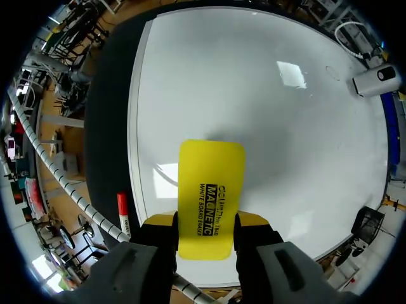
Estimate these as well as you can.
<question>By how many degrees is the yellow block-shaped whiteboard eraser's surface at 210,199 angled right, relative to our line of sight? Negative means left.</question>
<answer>4</answer>
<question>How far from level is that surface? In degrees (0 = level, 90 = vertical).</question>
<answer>6 degrees</answer>
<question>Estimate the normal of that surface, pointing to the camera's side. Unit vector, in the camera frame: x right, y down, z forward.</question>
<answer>x=0.02, y=-0.02, z=-1.00</answer>
